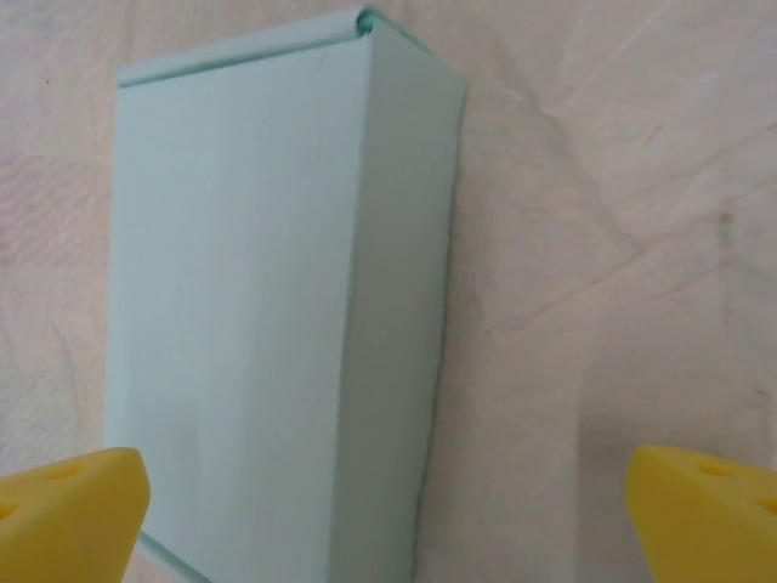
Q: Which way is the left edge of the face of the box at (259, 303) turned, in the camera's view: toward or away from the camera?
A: away from the camera
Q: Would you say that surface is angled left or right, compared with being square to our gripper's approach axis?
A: left
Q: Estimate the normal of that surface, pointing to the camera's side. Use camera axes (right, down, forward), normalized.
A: x=-0.54, y=0.04, z=-0.84
